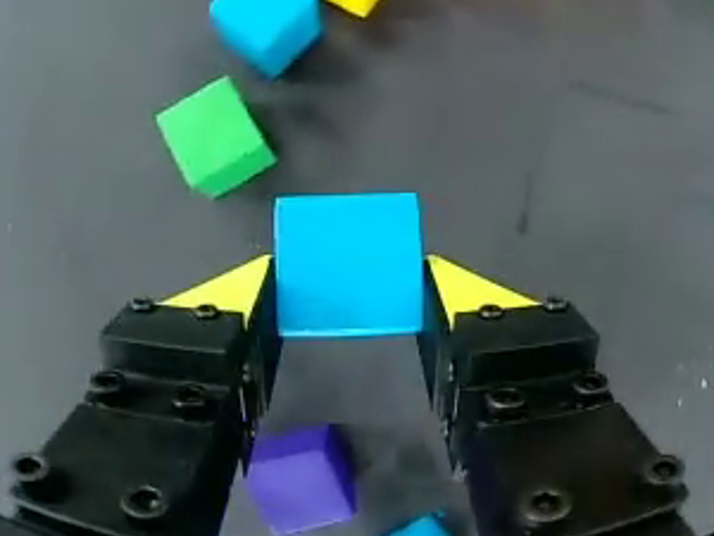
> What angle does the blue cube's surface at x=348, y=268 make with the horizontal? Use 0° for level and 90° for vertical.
5 degrees.
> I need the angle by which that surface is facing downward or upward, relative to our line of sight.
5 degrees up.
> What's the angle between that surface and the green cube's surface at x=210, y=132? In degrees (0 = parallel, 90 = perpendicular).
5 degrees.
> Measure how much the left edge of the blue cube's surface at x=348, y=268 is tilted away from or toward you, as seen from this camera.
2 degrees away.
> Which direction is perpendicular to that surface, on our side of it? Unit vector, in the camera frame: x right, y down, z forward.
x=-0.01, y=-0.09, z=-1.00
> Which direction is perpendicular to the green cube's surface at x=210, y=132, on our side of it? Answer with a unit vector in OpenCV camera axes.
x=0.00, y=-0.01, z=-1.00
